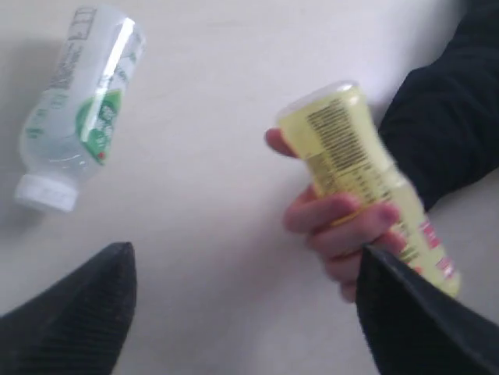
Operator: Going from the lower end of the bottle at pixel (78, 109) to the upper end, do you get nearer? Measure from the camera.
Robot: No.
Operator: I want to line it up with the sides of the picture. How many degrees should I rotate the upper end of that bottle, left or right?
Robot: Turn it 20° left.
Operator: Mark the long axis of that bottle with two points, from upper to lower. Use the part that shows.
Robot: (114, 8) and (40, 210)
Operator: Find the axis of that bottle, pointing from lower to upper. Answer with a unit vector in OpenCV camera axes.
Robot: x=0.19, y=-0.94, z=0.27
